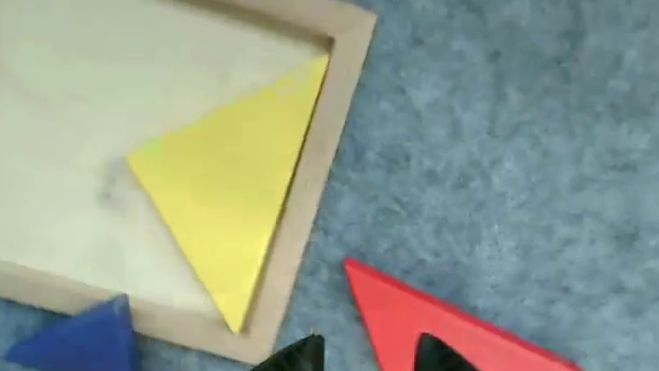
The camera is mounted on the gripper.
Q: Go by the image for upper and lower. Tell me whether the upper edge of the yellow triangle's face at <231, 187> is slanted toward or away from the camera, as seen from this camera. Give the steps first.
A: Normal (right, down, forward): x=-0.06, y=0.17, z=-0.98
Result: toward
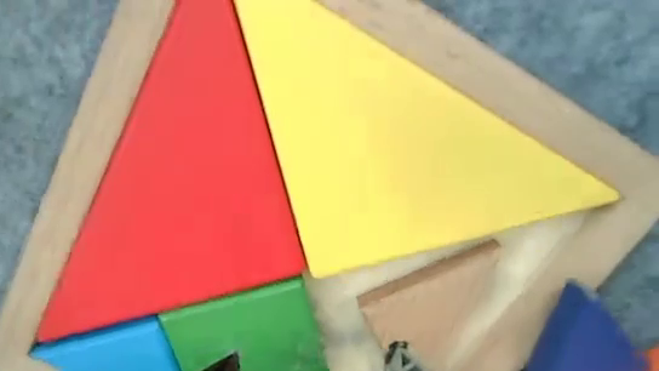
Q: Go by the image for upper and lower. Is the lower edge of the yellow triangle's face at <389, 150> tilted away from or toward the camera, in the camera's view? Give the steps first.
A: Normal (right, down, forward): x=0.10, y=0.26, z=-0.96
Result: away
